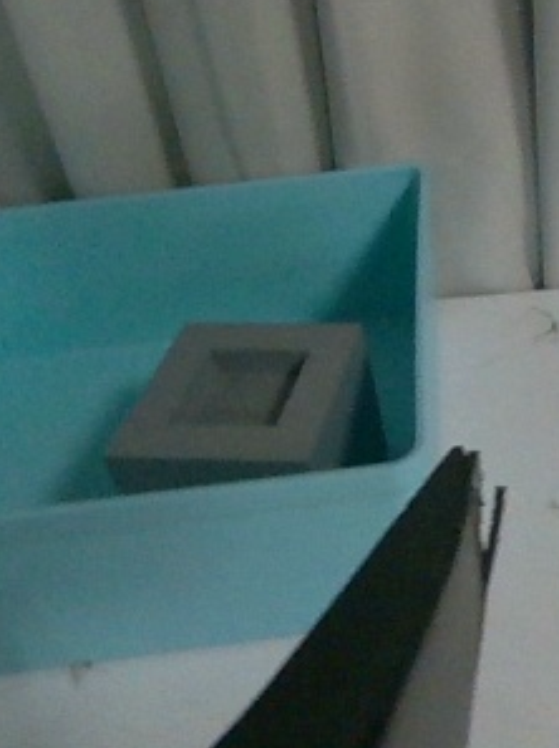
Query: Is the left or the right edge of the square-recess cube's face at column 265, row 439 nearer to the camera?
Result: Right
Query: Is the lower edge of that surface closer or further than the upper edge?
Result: Closer
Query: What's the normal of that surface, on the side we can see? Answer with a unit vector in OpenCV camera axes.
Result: (-0.22, -0.75, -0.63)
